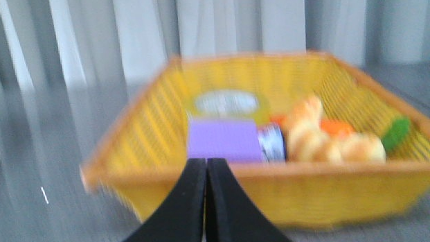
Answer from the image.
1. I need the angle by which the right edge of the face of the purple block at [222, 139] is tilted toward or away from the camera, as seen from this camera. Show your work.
Normal (right, down, forward): [0.00, -0.89, -0.46]
Result: 1° away from the camera
